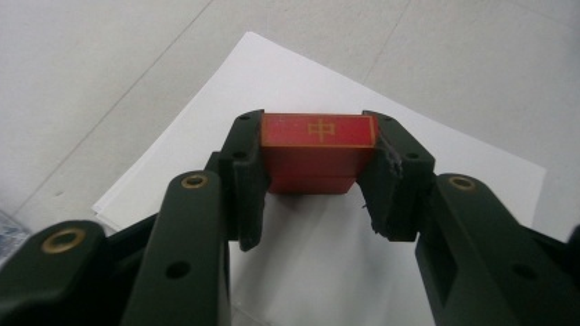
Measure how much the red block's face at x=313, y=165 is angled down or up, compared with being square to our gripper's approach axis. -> 33° down
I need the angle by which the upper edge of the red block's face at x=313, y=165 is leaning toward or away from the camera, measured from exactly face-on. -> 51° toward
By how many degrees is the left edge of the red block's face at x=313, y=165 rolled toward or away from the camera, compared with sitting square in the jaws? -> 2° toward
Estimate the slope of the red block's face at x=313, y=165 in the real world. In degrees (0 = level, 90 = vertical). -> 73°
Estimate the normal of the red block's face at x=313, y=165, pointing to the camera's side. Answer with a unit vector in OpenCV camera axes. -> (0.03, 0.77, -0.64)
